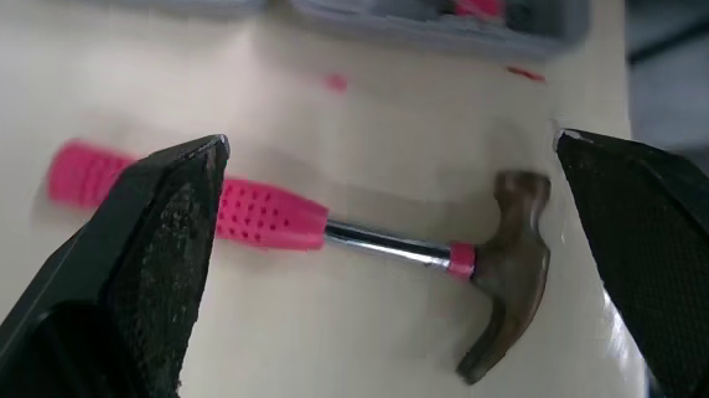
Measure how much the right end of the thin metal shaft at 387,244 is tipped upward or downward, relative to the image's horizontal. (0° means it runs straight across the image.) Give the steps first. Ends: right 450,259; left 326,229
Result: 14° downward
